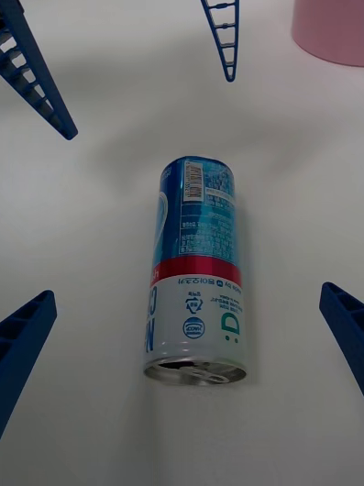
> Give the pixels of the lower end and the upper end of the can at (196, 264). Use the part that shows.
(194, 384) and (198, 156)
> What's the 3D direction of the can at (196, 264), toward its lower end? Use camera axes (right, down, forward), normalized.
x=-0.04, y=0.86, z=-0.51
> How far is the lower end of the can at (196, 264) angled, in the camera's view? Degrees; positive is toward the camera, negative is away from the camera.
30
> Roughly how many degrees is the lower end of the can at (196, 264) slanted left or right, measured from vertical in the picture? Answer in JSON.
{"direction": "left", "degrees": 1}
